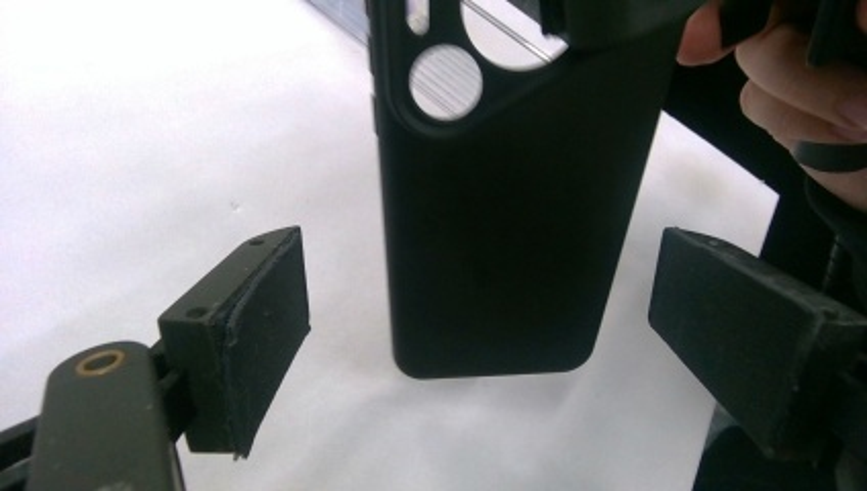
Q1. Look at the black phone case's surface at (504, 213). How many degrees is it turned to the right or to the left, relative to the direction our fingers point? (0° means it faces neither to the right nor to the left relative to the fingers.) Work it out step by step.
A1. Normal (right, down, forward): (0.09, 0.55, -0.83)
Fingers: (0.00, -0.30, 0.95)
Result: right by 5 deg

